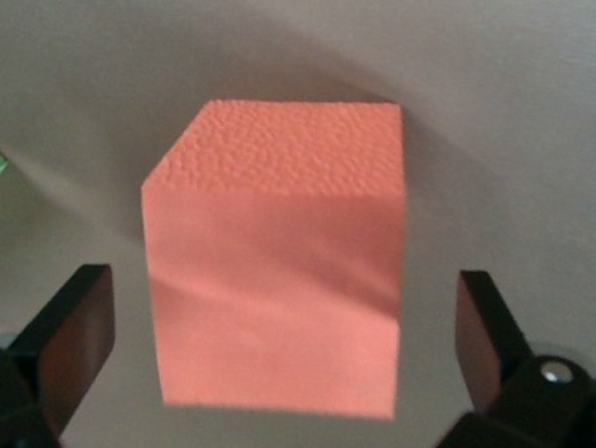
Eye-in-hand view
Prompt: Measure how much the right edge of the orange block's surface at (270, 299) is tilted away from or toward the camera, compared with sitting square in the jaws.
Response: Toward the camera by 5°

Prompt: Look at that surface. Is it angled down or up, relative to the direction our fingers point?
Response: Down

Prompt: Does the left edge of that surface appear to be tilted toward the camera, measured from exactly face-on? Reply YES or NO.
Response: NO

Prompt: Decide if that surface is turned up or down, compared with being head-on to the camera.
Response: Down

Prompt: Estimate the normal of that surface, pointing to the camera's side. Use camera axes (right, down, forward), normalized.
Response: x=-0.13, y=0.49, z=-0.86

